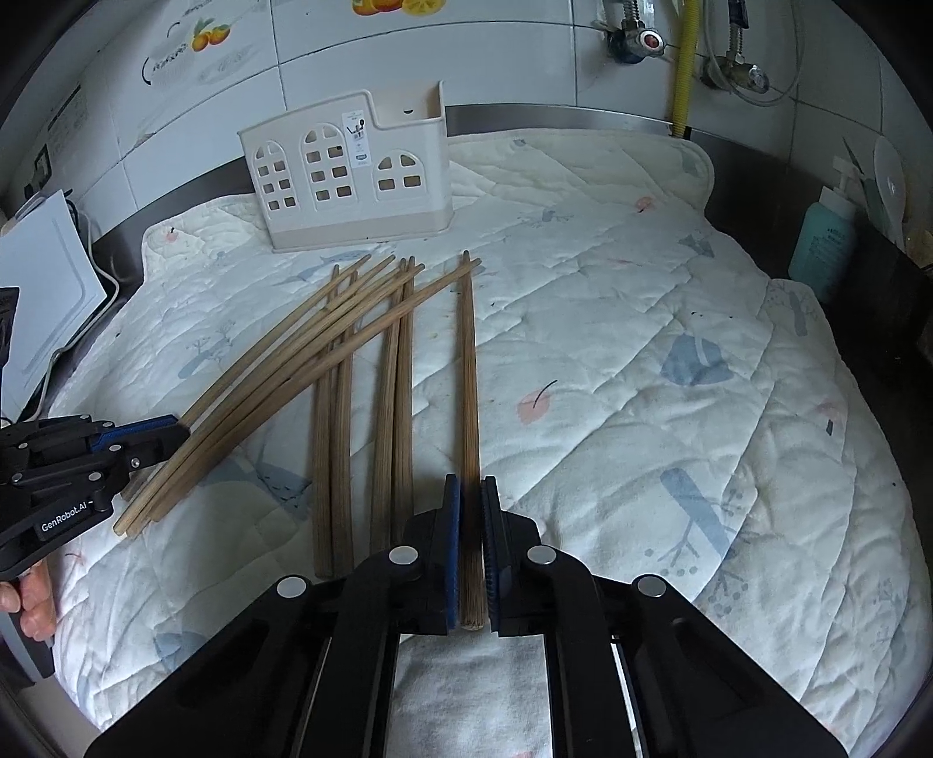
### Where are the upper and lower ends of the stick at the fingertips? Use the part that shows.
(467, 275) and (473, 630)

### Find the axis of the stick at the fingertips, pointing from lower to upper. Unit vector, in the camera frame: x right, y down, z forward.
[-0.01, -0.70, 0.71]

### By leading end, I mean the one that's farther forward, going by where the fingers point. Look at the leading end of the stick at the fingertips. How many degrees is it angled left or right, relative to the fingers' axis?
0°

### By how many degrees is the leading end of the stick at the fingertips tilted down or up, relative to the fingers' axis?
32° up

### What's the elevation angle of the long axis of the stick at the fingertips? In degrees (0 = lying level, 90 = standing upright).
1°

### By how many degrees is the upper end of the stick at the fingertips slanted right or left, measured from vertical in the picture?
1° left

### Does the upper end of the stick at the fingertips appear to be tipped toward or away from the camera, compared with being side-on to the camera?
away

